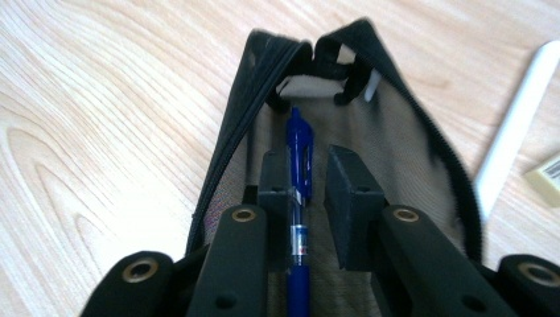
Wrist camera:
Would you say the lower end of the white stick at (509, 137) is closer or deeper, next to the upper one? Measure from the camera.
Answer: Closer.
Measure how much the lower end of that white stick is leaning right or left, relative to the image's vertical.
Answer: 23° left.
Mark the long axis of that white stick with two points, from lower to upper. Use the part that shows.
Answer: (474, 220) and (552, 40)
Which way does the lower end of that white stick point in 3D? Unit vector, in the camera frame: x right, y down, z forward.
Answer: (-0.55, 0.78, -0.28)
